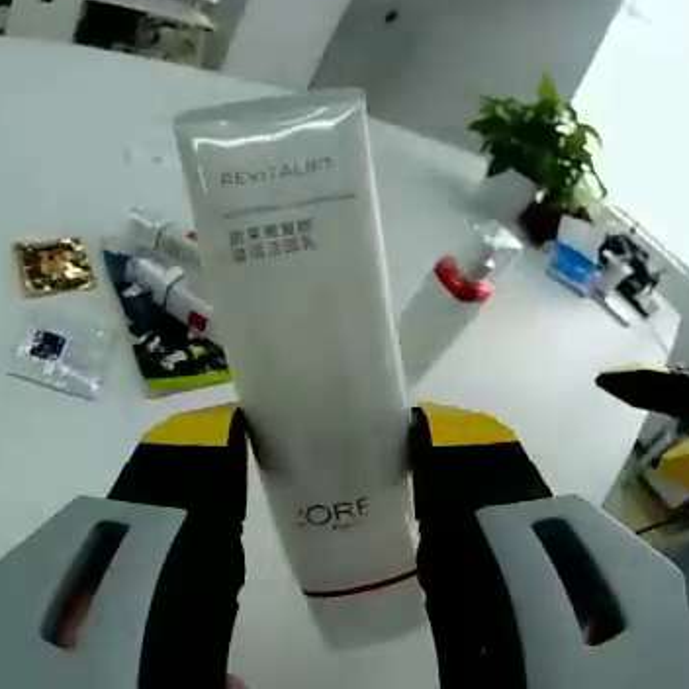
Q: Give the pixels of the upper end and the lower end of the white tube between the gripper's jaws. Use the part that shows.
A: <272, 95> and <361, 591>
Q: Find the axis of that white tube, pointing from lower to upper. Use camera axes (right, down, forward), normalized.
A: (-0.16, -0.95, -0.27)
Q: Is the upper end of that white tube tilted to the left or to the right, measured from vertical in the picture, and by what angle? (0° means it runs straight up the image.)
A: Left by 10 degrees.
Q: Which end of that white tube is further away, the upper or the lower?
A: Lower.
